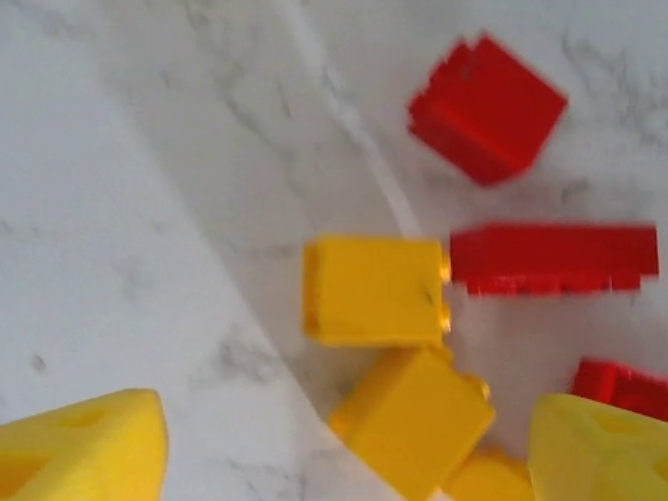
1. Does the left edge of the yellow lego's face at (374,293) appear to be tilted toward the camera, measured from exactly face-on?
Yes
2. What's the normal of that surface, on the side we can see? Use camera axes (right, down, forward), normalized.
(0.18, -0.09, -0.98)
